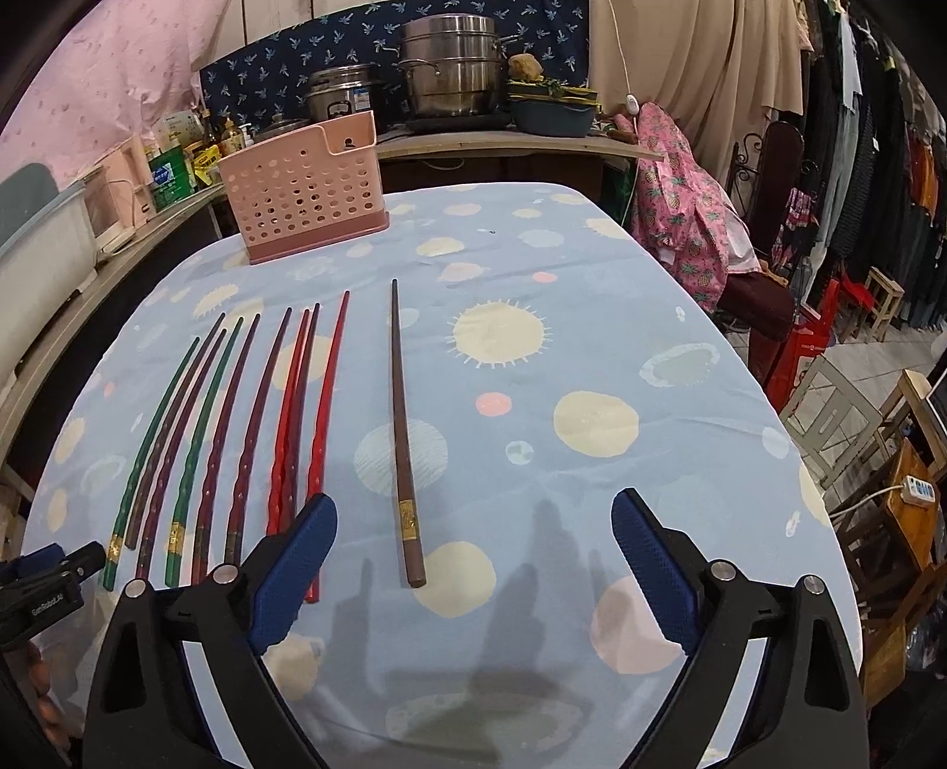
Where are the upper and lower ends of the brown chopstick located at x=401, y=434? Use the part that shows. x=394, y=280 and x=417, y=587
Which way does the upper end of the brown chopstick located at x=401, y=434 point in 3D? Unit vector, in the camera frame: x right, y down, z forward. (-0.18, -0.70, 0.69)
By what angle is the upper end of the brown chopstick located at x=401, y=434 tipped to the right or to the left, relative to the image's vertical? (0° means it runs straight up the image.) 4 deg left
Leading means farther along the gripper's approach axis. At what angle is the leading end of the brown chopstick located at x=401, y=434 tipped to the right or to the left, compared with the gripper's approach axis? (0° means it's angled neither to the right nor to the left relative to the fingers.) 13 deg left
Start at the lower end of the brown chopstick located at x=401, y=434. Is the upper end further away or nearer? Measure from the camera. further away
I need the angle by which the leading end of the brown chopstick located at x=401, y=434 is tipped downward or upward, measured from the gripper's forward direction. 33 deg up
